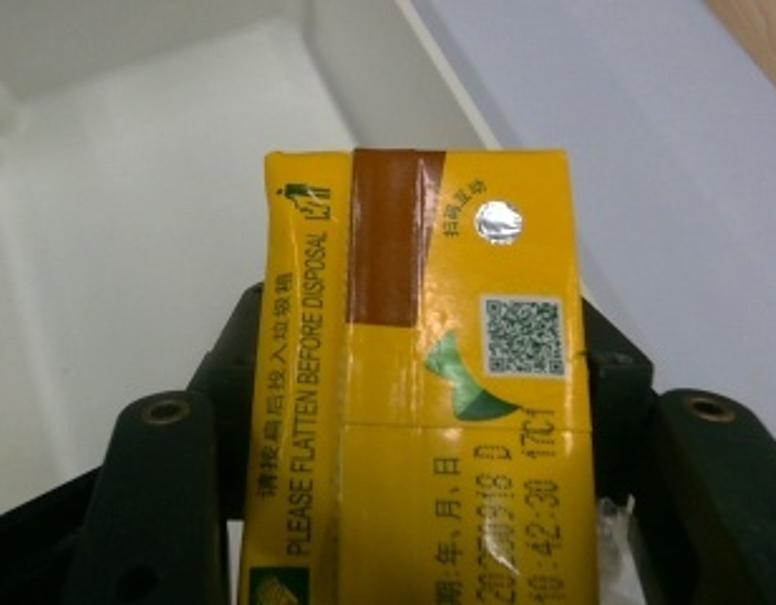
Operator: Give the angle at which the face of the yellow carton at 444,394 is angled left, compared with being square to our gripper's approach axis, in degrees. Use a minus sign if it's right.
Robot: 2
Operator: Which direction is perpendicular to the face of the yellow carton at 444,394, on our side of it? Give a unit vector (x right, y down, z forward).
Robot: (0.01, -0.26, -0.97)
